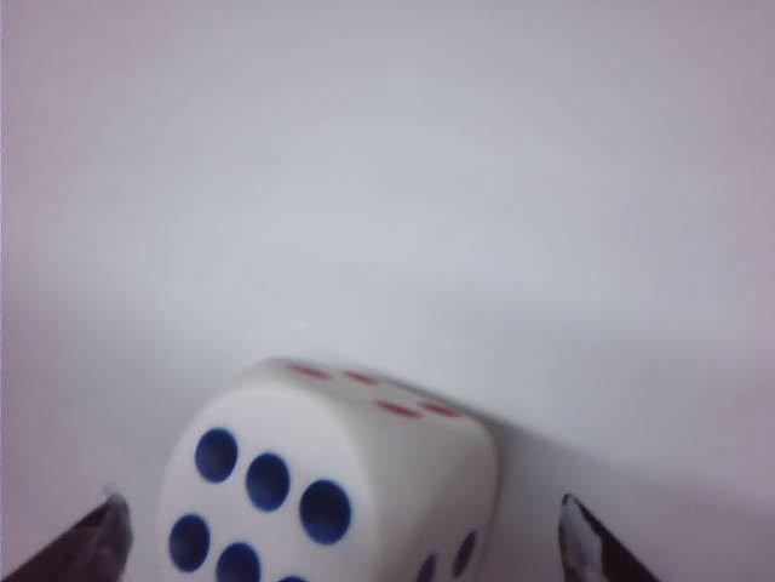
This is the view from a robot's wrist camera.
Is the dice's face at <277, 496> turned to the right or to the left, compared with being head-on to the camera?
Left

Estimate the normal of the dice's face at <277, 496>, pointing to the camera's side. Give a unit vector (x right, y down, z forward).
(-0.46, -0.28, -0.84)

